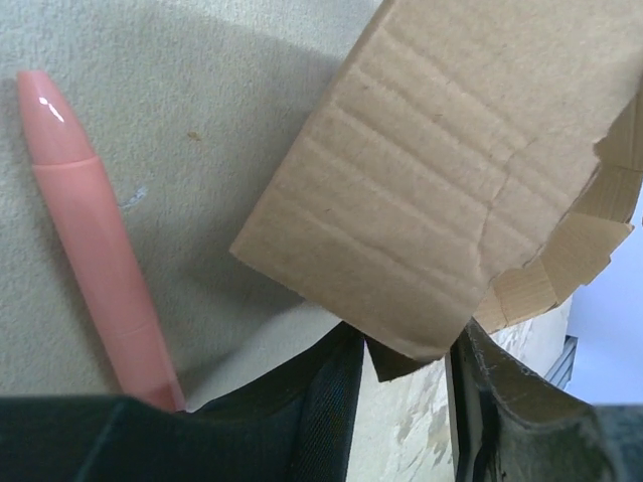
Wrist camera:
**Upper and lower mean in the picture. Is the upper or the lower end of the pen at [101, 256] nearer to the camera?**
upper

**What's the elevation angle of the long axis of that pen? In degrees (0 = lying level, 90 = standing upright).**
2 degrees

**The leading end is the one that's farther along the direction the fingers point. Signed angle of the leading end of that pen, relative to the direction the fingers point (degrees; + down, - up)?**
-67

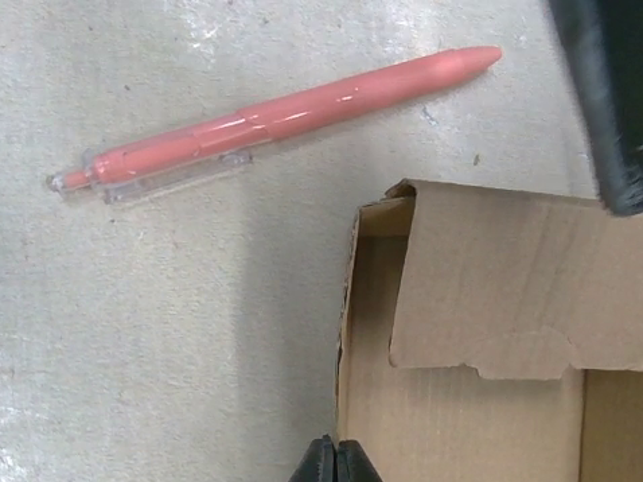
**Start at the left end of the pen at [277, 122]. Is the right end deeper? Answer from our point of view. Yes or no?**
yes

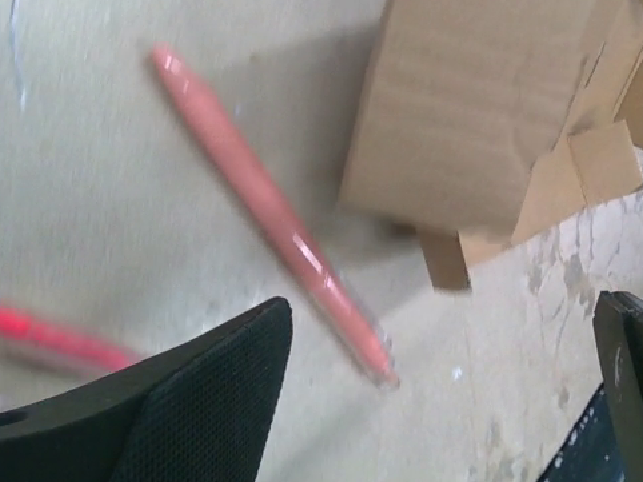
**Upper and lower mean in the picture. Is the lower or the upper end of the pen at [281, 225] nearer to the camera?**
upper

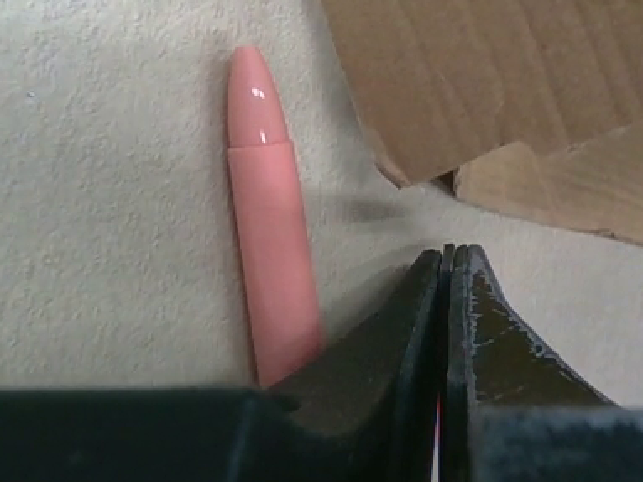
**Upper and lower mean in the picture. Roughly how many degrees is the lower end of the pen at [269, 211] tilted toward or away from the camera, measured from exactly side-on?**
away by 6 degrees

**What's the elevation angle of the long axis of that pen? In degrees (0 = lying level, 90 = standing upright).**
2 degrees

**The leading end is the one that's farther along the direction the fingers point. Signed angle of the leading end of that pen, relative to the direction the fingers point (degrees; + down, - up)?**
-44

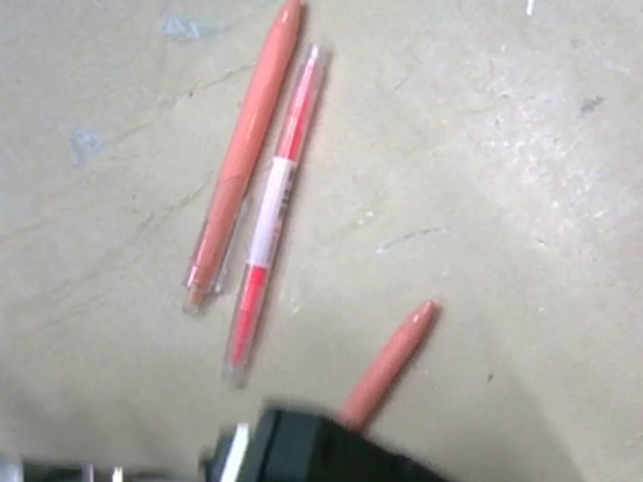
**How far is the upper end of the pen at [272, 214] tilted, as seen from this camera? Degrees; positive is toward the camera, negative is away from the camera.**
2

